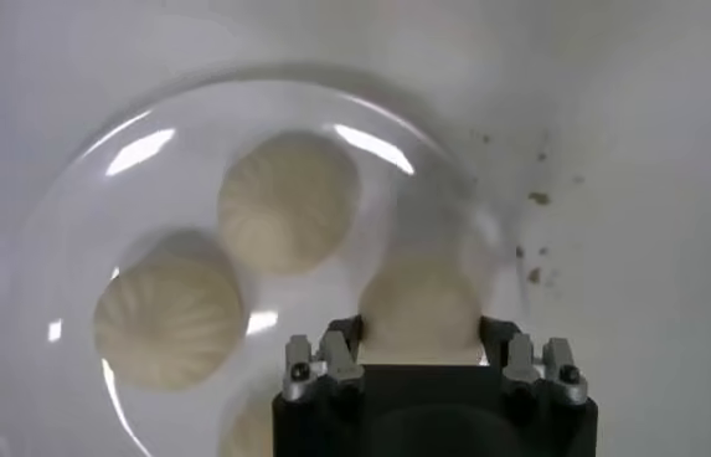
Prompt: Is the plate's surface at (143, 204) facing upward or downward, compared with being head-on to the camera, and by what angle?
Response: 0°

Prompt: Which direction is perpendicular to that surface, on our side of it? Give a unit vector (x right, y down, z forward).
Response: x=0.04, y=0.05, z=-1.00

